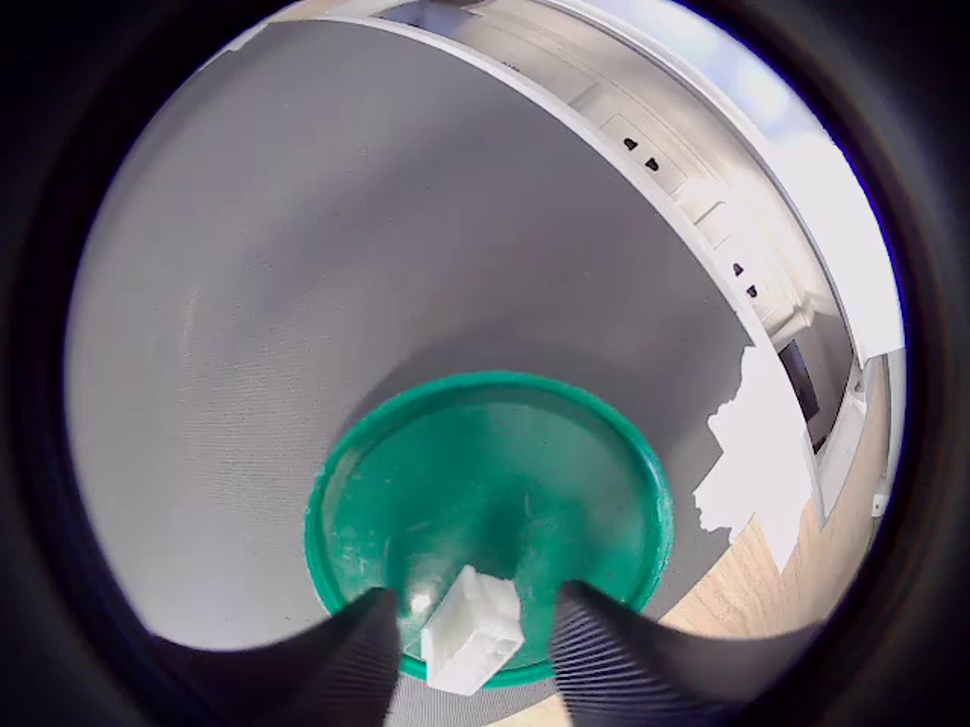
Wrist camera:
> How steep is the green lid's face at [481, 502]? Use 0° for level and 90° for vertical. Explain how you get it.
Normal (right, down, forward): x=0.04, y=-0.01, z=-1.00
Up: x=0.08, y=-0.02, z=-1.00
Result: 2°
